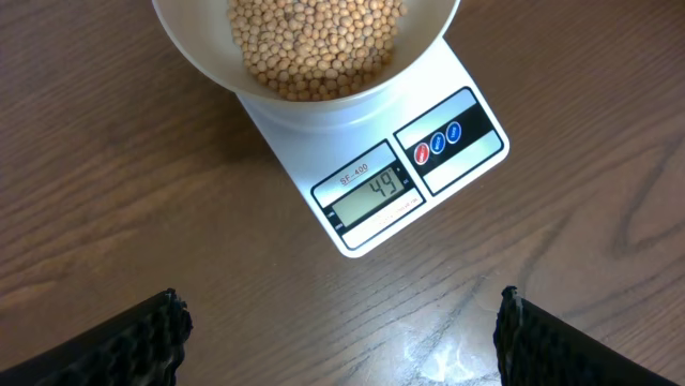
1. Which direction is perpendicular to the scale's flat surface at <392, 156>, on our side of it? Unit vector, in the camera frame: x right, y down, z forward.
(0.05, 0.01, -1.00)
